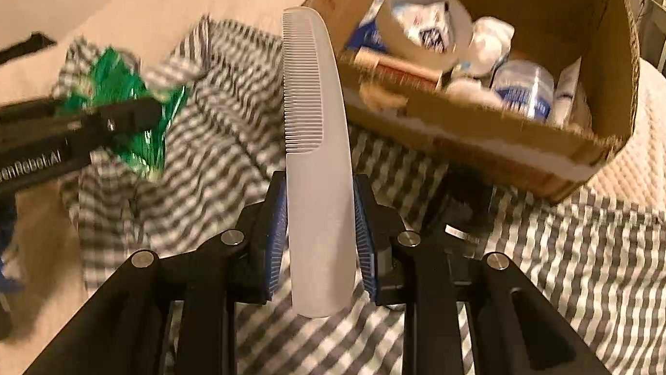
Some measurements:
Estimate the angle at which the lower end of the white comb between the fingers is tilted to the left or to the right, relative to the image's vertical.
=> 4° to the right.
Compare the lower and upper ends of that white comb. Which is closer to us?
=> The lower end.
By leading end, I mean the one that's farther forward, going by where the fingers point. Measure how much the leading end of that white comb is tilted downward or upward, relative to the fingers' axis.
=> 45° upward.
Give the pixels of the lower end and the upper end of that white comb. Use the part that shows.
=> (329, 317) and (306, 6)
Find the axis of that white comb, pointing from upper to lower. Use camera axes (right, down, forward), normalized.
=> [0.09, 0.97, -0.24]
